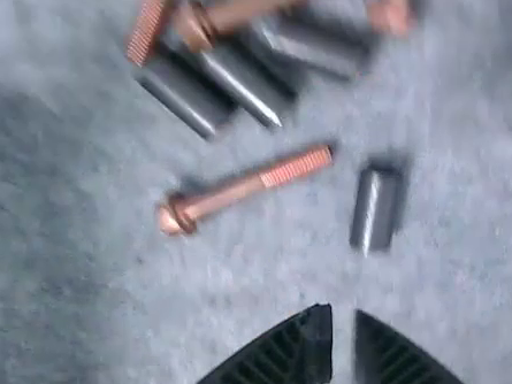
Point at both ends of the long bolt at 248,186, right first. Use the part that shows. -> 331,151 and 158,224
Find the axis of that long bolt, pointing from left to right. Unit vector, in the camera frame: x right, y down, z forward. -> (0.89, -0.39, -0.22)
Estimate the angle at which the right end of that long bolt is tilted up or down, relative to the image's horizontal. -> Up by 23°
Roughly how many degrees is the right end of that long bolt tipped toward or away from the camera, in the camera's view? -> Toward by 13°
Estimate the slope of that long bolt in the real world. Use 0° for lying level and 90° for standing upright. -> 7°
